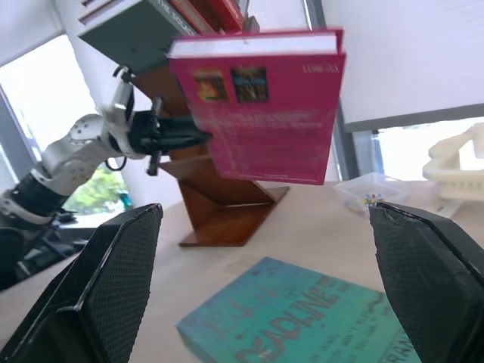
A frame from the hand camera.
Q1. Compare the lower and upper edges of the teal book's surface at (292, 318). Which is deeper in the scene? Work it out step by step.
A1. Normal (right, down, forward): x=-0.23, y=-0.93, z=-0.30
Result: Upper.

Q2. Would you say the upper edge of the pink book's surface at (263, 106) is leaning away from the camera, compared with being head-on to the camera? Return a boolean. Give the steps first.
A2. Normal (right, down, forward): x=-0.22, y=0.83, z=-0.51
Result: False

